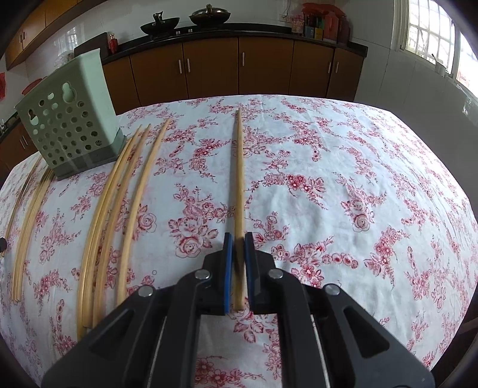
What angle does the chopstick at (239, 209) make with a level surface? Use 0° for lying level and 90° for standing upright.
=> 1 degree
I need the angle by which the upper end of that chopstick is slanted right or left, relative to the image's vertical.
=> 0 degrees
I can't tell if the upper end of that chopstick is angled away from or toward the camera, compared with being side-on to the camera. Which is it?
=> Away
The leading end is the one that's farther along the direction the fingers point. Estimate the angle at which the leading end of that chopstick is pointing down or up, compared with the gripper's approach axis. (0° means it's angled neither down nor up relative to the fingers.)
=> 35 degrees up
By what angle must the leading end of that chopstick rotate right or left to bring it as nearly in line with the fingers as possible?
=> Turn it 1 degree left
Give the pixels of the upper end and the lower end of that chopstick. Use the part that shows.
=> (240, 107) and (238, 310)
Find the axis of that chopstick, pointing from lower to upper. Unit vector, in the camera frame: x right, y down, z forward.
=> [0.01, -0.76, 0.65]
